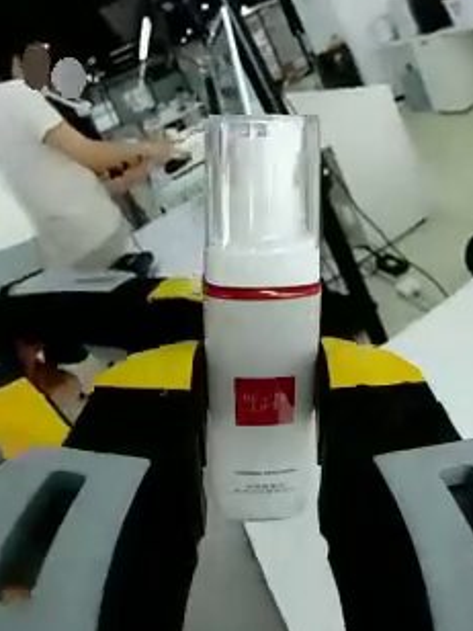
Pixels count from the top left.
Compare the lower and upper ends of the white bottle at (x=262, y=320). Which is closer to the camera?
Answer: Upper
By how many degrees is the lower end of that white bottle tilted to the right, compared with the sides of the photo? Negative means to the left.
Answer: -1
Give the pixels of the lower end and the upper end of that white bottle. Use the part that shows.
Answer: (x=257, y=520) and (x=266, y=116)
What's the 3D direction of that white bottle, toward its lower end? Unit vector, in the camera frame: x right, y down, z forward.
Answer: (-0.01, 0.91, 0.41)
